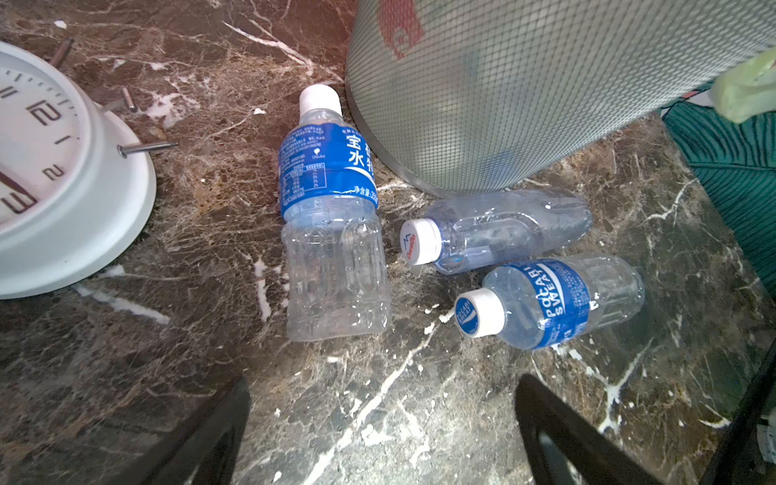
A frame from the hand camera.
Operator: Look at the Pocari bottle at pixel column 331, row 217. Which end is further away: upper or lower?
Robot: upper
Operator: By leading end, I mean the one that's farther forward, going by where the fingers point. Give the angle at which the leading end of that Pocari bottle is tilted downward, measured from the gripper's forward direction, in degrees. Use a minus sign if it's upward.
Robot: -51
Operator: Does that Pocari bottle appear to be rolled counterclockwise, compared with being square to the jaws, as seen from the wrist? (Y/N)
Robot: Y
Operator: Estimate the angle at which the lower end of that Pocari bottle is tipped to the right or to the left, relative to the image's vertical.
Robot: right by 9°
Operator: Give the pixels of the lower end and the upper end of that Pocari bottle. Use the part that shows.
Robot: column 350, row 339 and column 311, row 85
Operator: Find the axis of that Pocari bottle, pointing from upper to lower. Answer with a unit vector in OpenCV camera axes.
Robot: x=0.20, y=0.97, z=-0.17
